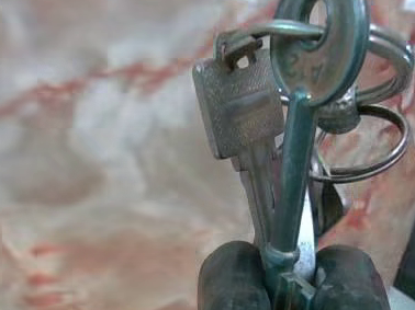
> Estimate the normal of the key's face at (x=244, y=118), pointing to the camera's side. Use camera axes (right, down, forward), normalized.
(-0.21, 0.00, -0.98)
